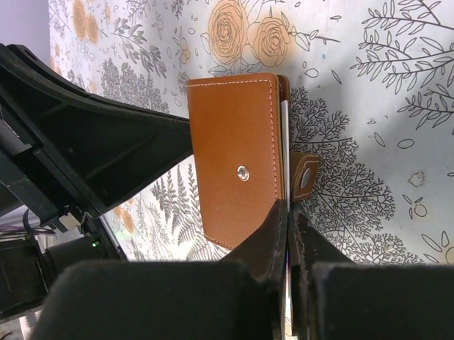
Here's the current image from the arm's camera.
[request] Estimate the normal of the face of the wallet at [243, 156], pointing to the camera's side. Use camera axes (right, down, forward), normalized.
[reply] (-0.75, 0.19, -0.63)
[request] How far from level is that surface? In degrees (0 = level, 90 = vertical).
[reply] 4 deg
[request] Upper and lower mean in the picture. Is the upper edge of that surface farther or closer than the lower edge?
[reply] closer
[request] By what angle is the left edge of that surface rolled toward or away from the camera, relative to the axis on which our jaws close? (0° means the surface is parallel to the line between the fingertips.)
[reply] 37 deg away from the camera
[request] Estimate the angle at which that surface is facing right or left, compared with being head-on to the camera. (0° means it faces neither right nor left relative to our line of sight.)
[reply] 46 deg left
